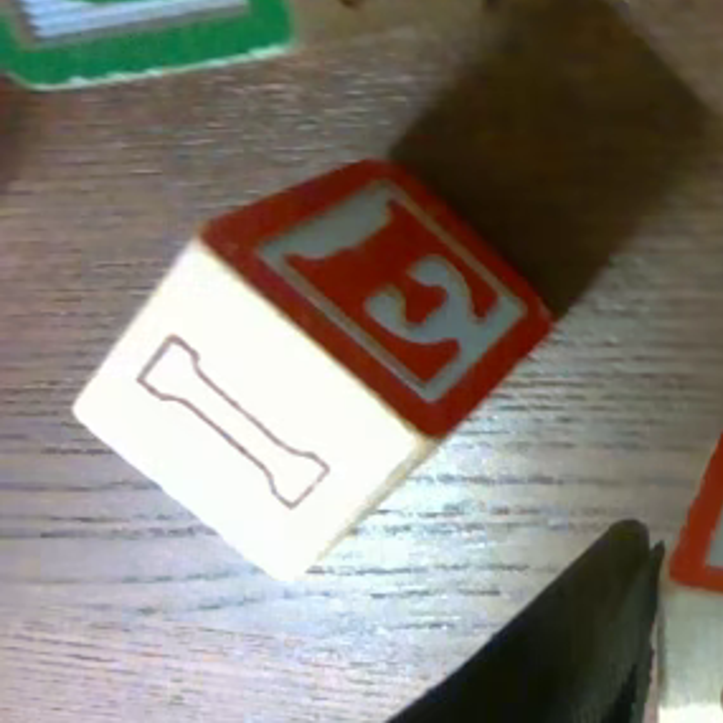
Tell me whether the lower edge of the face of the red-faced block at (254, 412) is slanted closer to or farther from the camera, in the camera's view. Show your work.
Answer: Normal (right, down, forward): x=-0.56, y=0.46, z=-0.69
Result: Farther from the camera.
